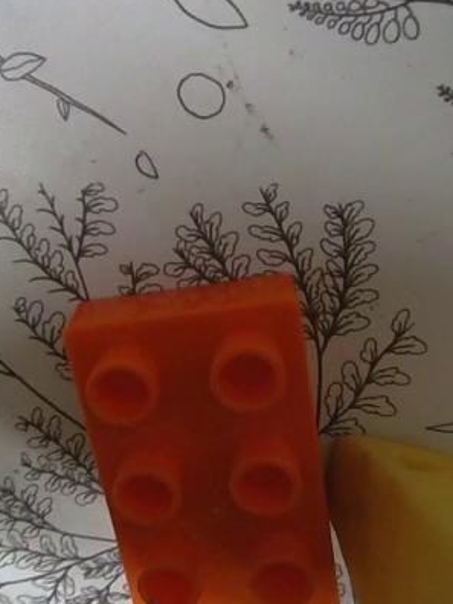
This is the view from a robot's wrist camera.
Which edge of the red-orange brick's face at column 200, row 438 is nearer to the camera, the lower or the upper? the upper edge
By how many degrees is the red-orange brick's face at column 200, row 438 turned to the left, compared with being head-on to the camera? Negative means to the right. 0
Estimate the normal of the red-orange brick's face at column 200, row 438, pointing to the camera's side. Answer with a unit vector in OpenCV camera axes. x=0.04, y=0.36, z=-0.93
